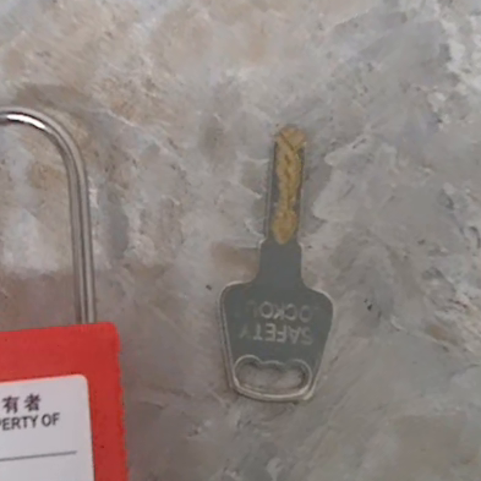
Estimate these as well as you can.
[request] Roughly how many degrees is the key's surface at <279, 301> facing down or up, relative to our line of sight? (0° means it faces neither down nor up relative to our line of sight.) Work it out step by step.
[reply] Normal (right, down, forward): x=0.09, y=-0.14, z=-0.99
Result: up by 4 degrees
